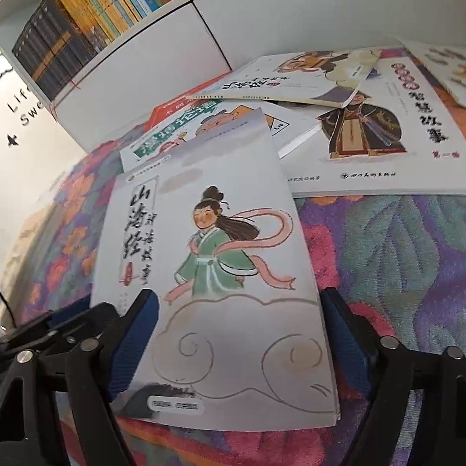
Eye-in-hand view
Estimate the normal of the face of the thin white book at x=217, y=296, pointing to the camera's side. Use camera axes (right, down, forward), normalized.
[-0.42, -0.47, -0.78]
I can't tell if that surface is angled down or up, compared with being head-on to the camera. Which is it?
Up
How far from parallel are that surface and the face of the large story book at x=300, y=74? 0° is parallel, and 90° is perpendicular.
6 deg
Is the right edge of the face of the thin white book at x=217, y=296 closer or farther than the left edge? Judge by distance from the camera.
Closer
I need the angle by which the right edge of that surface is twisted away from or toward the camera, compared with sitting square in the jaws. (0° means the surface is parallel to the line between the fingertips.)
Toward by 24 deg
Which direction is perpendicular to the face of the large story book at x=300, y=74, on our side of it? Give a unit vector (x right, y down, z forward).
[-0.40, -0.56, -0.73]
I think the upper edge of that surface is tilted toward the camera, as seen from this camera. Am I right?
No
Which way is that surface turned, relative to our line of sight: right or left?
Left
